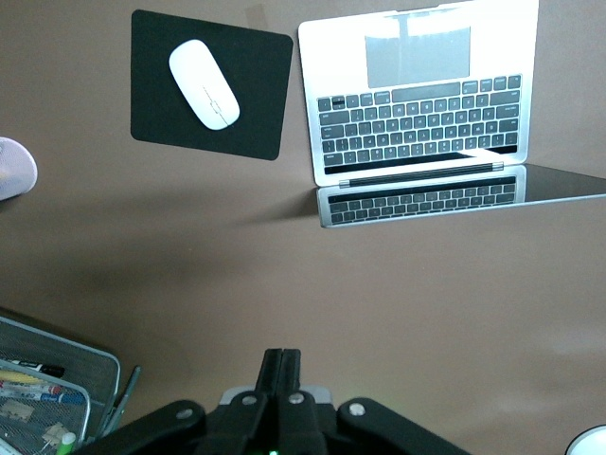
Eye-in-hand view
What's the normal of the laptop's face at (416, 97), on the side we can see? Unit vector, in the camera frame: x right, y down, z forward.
(0.01, 0.30, -0.95)

